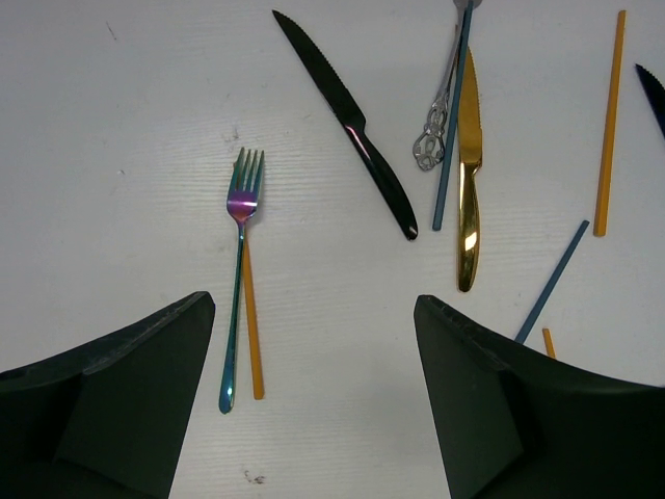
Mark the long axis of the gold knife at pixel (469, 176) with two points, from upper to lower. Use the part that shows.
(470, 50) and (467, 291)
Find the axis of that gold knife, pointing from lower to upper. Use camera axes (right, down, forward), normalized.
(0.02, -1.00, 0.03)
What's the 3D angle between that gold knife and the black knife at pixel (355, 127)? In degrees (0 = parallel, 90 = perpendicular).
31°
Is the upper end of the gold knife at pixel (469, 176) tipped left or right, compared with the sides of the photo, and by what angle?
1° right
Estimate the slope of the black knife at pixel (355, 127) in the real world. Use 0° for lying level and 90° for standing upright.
0°
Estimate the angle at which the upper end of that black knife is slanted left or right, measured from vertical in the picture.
31° left
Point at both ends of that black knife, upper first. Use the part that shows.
(282, 4) and (419, 236)
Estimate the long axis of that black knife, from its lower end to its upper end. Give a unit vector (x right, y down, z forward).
(-0.50, -0.86, 0.03)
